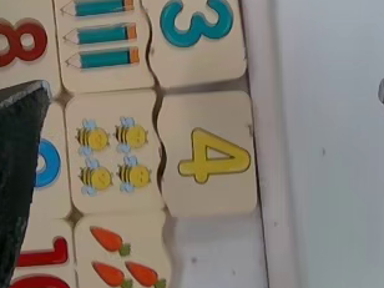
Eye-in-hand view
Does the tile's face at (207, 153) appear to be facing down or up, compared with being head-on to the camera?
Down
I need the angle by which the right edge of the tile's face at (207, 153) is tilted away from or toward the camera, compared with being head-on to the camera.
Away from the camera by 4 degrees
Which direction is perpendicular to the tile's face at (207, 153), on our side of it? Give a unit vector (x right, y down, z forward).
(0.04, 0.17, -0.99)
